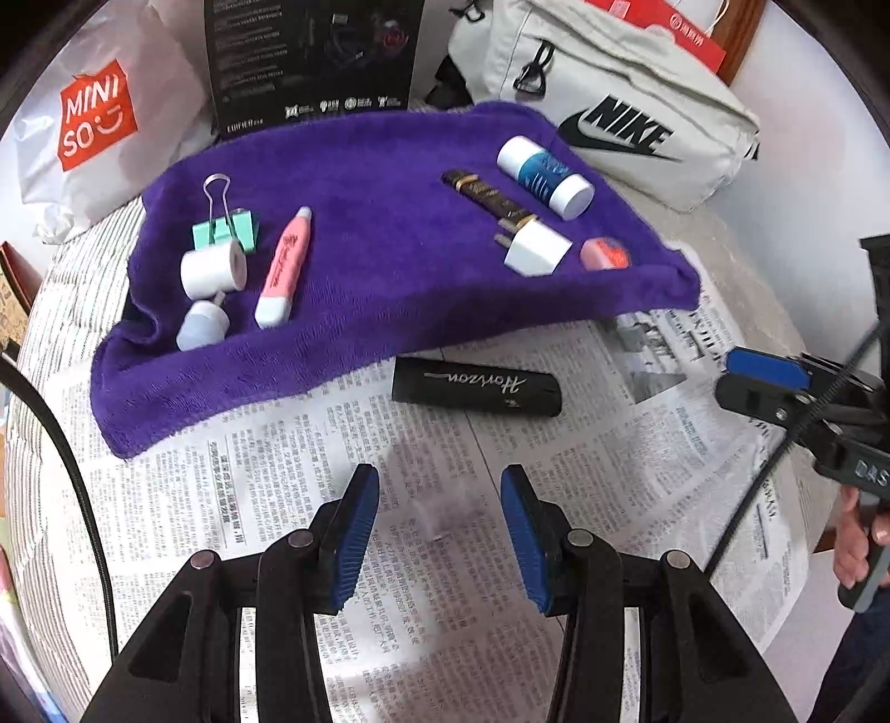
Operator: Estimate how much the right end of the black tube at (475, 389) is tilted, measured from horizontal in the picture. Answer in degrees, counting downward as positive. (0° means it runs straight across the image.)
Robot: 7
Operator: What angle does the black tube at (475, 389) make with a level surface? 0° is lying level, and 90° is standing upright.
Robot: 0°
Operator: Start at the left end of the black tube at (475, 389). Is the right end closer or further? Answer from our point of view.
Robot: further
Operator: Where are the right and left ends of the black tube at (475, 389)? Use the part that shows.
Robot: (563, 400) and (388, 377)
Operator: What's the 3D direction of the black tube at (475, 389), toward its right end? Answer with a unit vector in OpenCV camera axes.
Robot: x=0.99, y=0.13, z=0.08
